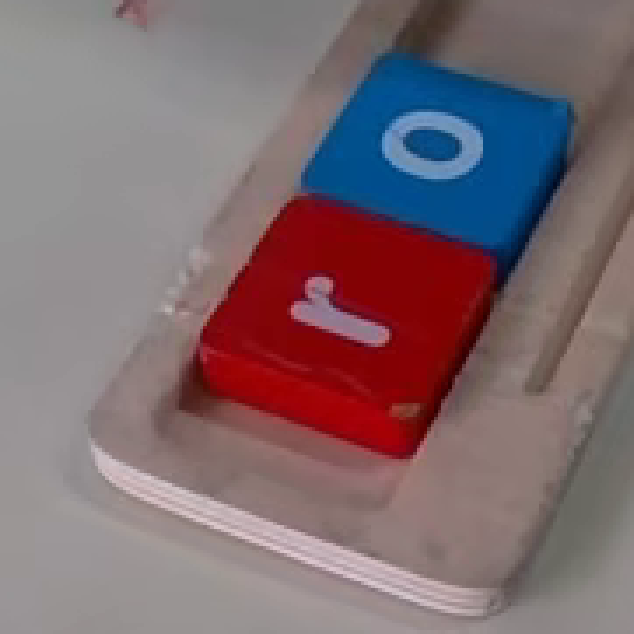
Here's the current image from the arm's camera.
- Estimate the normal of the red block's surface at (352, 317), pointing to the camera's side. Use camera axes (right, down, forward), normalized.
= (0.01, -0.66, -0.75)
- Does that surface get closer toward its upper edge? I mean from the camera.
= No.
